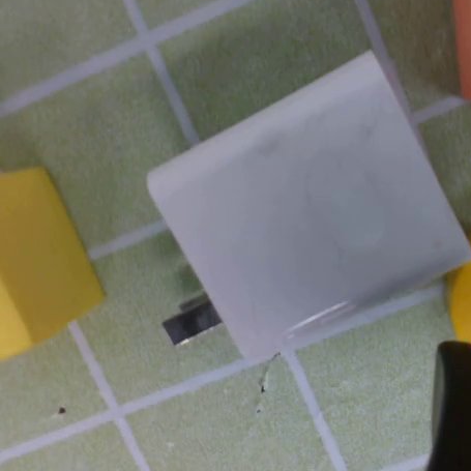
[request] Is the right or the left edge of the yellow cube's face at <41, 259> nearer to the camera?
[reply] The left edge.
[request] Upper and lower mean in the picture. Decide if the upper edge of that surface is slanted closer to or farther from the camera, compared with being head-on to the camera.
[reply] Farther from the camera.
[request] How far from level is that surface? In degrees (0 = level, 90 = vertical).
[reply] 90 degrees.
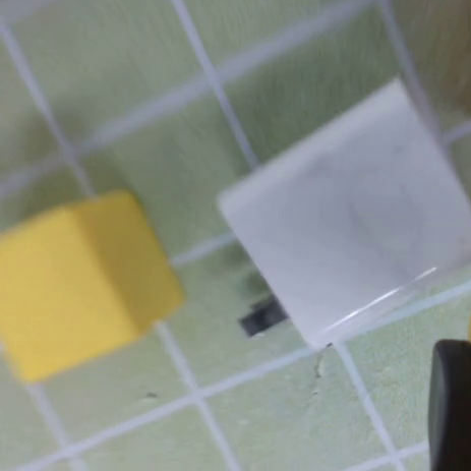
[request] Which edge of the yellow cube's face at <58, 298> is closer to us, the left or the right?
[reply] The right edge.
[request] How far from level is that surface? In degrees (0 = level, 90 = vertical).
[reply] 1 degree.
